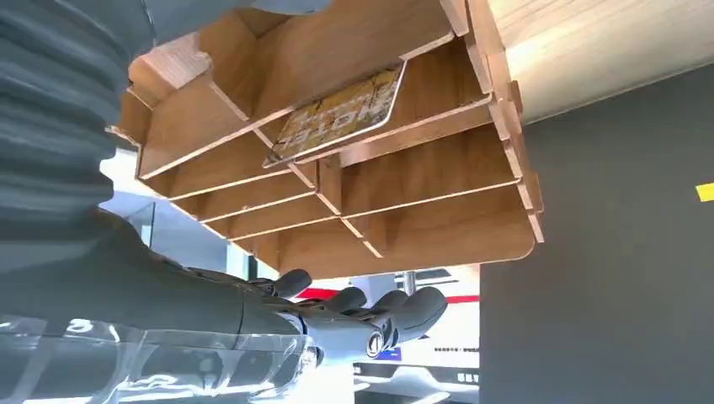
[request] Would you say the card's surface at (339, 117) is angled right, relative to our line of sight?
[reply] no
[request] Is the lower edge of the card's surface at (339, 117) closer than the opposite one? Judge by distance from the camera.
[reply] yes
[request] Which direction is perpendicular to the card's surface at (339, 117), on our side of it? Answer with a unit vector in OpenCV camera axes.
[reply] (-0.51, -0.66, -0.55)
